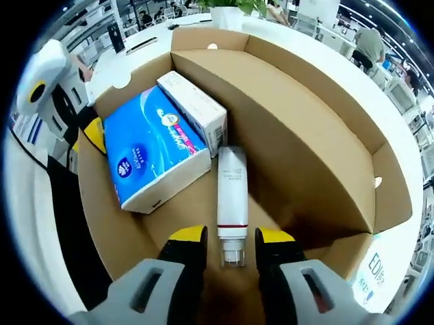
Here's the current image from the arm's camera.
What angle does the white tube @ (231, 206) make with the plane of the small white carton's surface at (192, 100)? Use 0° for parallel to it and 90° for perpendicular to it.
3°
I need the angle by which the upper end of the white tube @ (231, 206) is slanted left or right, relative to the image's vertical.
Left by 1°
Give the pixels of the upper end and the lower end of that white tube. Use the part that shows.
(230, 146) and (232, 266)
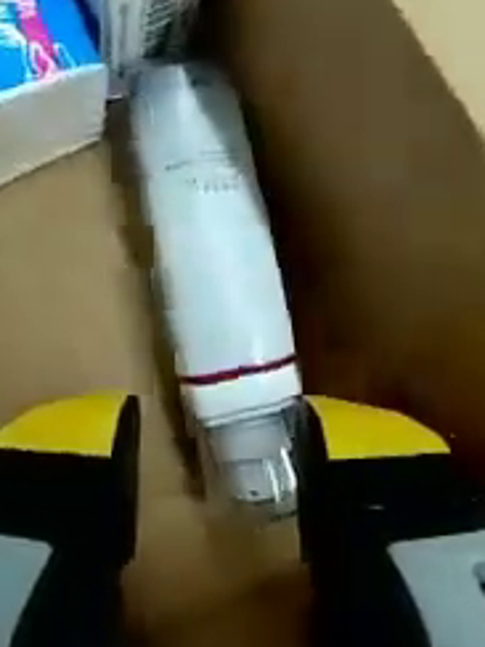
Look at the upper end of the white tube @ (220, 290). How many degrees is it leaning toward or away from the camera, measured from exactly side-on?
0°
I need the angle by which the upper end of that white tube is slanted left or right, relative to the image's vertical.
Left by 12°
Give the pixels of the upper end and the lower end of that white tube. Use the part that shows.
(173, 62) and (267, 516)
